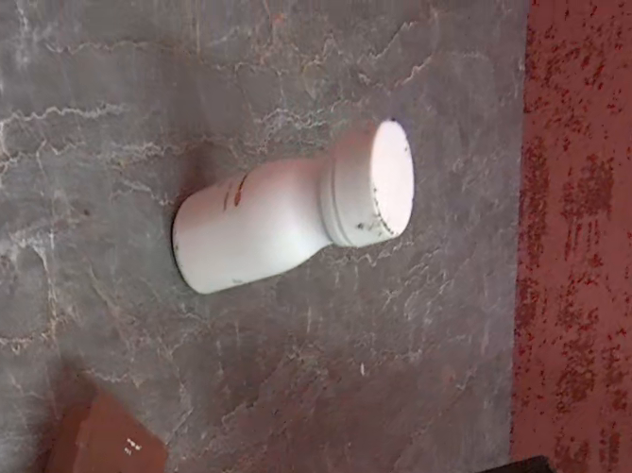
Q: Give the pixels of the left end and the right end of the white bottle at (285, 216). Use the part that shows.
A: (175, 259) and (413, 165)
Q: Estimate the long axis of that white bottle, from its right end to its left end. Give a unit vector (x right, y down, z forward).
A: [-0.89, 0.22, 0.40]
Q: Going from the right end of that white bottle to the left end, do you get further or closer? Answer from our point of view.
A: Further
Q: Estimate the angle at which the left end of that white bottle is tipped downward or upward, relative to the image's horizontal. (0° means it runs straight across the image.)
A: 22° downward
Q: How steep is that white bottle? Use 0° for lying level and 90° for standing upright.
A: 87°
